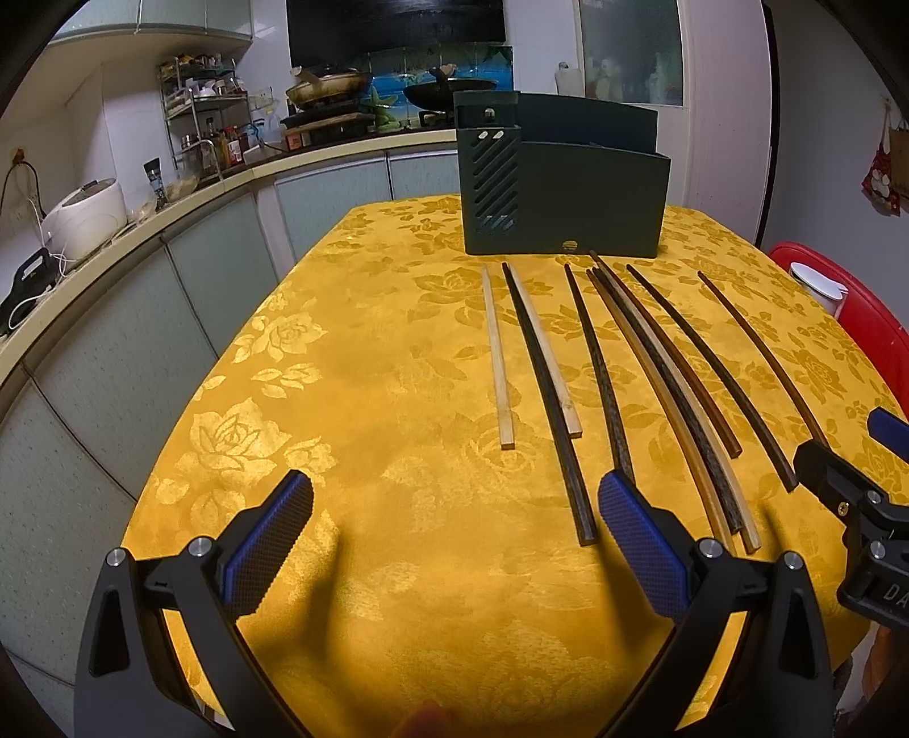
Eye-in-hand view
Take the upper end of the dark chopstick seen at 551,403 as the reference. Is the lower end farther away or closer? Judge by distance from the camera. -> closer
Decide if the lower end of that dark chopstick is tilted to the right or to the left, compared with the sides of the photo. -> right
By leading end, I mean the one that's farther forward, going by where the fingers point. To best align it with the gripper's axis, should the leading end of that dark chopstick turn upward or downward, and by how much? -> turn it 26 deg down
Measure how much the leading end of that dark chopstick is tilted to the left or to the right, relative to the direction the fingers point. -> 1 deg left
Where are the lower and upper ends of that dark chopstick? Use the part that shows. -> 589,545 and 503,263
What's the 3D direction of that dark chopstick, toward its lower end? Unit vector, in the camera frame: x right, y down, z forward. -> [0.03, 0.65, -0.76]
